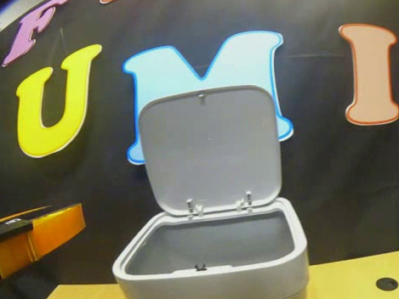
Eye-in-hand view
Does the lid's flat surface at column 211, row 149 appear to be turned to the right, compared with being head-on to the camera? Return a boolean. false
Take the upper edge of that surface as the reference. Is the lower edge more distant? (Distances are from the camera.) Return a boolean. true
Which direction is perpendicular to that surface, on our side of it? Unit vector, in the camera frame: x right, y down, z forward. (-0.19, 0.16, -0.97)
